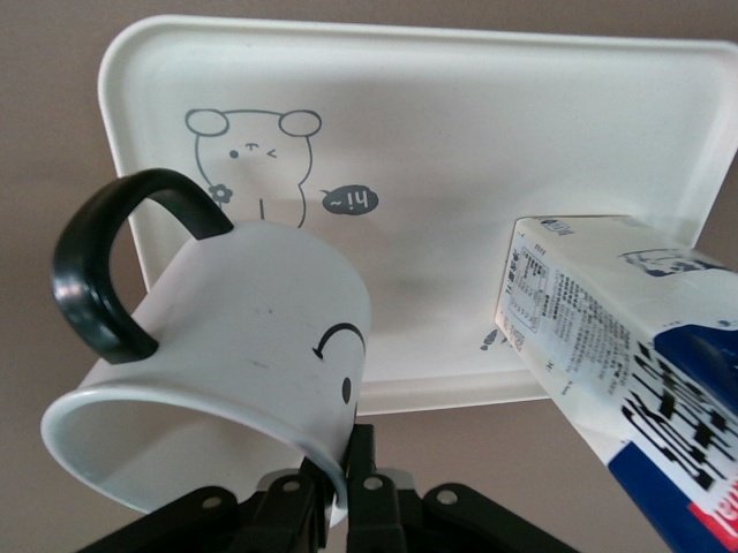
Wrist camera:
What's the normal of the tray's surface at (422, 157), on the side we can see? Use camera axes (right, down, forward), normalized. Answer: [0.14, 0.49, -0.86]
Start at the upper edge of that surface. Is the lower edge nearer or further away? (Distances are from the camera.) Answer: Further away.
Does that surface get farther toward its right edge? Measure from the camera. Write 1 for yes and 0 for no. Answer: 1
